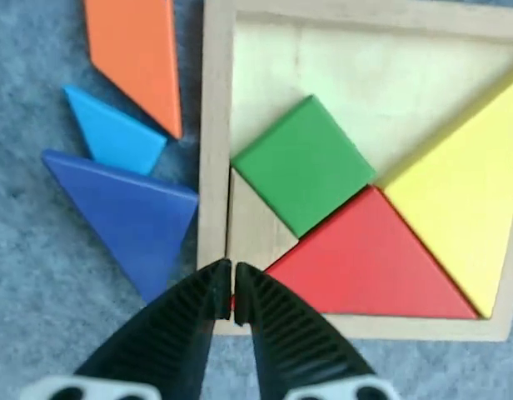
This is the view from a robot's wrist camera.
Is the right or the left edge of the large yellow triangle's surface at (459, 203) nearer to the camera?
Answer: Left
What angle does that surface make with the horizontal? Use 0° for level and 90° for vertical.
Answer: 2°
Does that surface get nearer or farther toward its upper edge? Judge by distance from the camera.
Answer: Nearer
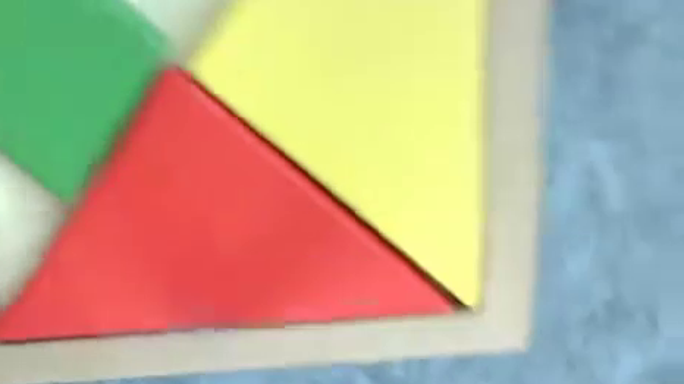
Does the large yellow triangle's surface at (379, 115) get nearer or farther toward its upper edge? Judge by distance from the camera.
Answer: Nearer
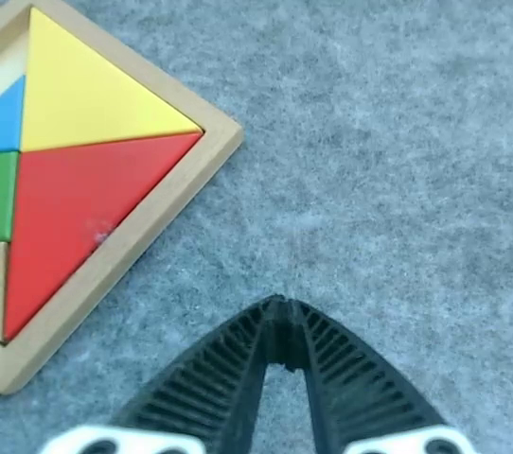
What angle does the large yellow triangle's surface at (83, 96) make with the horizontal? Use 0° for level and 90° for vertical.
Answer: 1°
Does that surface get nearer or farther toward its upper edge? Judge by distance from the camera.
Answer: Farther
